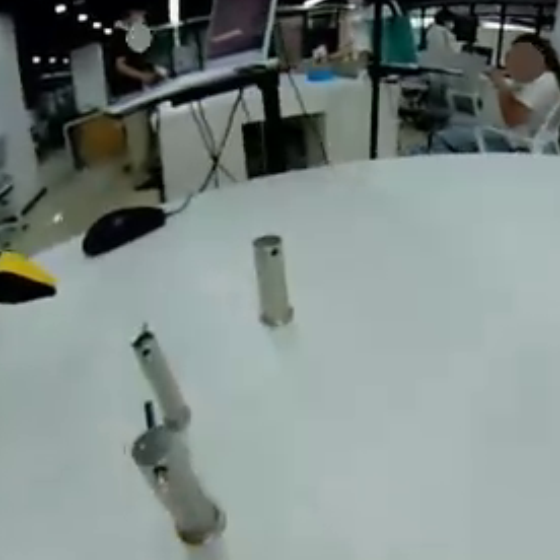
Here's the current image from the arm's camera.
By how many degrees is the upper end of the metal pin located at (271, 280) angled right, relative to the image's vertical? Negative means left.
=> -7
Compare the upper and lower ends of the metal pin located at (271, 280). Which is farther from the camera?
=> lower
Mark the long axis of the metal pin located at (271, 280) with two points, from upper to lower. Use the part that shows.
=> (266, 235) and (277, 326)
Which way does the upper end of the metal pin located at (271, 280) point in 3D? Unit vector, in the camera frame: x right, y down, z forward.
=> (-0.10, -0.86, -0.50)
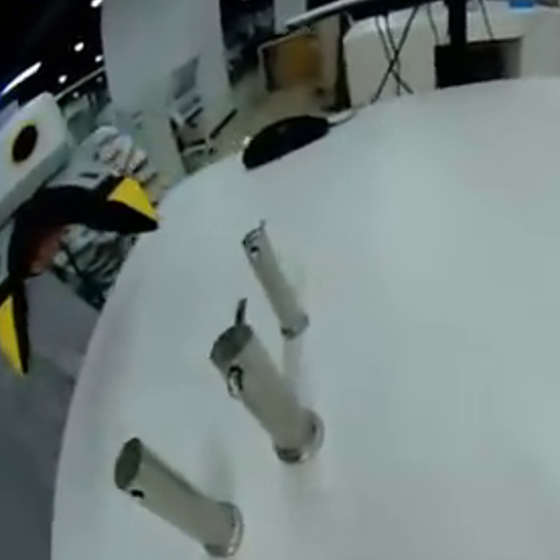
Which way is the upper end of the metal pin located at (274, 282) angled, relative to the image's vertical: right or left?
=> left
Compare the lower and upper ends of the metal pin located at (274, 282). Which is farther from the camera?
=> lower
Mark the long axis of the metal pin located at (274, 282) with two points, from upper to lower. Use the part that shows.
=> (250, 230) and (300, 332)
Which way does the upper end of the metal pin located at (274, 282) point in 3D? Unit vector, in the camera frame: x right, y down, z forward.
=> (-0.42, -0.74, -0.52)
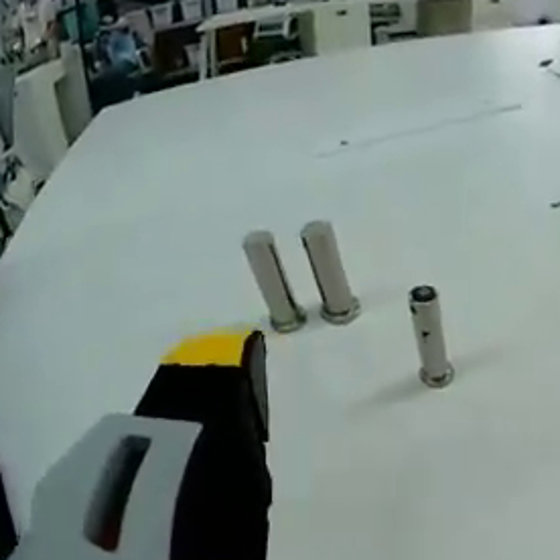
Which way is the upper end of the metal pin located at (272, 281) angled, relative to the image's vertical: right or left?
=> left
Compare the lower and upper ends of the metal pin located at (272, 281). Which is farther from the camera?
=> lower
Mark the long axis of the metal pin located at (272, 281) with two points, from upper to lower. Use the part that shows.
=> (253, 231) and (293, 330)
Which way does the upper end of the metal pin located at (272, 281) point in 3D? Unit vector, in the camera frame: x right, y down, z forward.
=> (-0.28, -0.76, -0.58)
